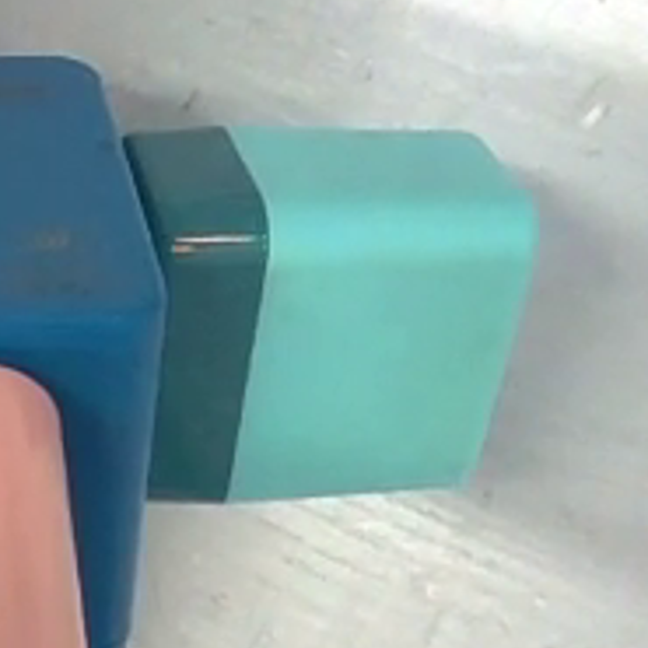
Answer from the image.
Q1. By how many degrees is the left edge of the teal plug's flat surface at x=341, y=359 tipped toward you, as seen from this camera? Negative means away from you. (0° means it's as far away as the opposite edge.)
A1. 23

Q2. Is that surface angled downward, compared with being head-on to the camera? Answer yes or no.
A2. yes

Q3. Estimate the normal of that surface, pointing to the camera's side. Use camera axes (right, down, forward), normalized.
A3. (0.33, 0.45, -0.83)

